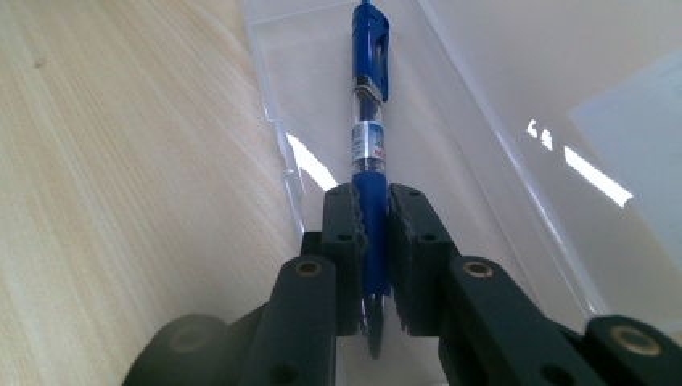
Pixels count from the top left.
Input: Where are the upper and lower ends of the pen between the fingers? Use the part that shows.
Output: (366, 0) and (376, 357)
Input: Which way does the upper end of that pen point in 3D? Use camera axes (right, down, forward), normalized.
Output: x=0.01, y=-0.92, z=0.39
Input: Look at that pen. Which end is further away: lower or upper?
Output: upper
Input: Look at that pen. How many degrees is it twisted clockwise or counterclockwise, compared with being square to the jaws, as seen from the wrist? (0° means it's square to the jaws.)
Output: 0 degrees
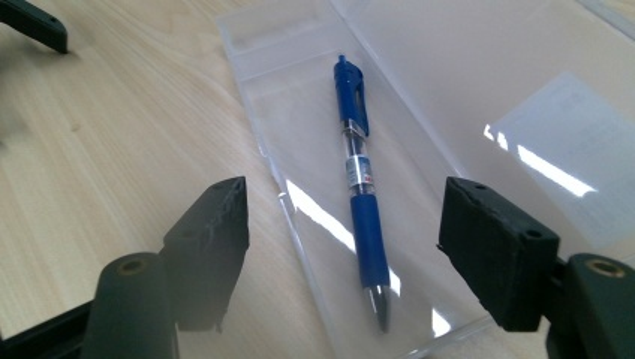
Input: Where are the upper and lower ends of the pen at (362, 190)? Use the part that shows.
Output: (344, 55) and (380, 331)
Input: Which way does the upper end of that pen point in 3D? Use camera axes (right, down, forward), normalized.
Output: x=-0.05, y=-0.87, z=0.49
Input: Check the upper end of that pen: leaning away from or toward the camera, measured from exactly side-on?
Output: away
